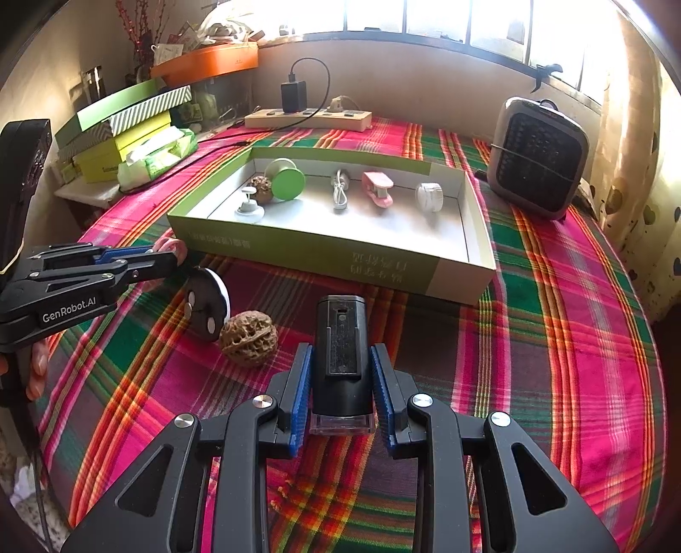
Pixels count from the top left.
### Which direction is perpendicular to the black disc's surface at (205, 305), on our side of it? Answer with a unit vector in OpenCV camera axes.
x=-0.46, y=0.01, z=-0.89

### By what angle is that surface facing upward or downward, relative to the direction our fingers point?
12° up

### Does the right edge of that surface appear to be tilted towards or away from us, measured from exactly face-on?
Towards

